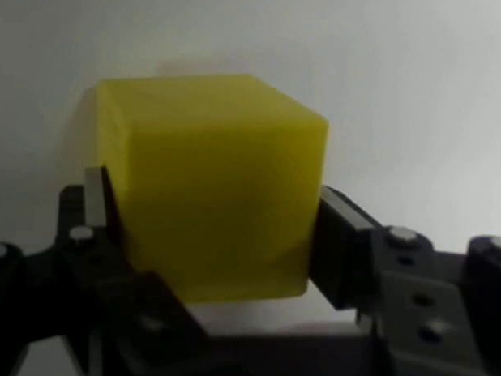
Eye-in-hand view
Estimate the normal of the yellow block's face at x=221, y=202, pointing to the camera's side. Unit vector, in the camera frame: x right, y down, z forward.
[0.33, 0.41, -0.85]
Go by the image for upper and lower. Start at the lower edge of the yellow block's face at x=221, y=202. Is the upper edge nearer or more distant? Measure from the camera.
Nearer.
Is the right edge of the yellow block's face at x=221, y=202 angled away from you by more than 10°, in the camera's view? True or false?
True.
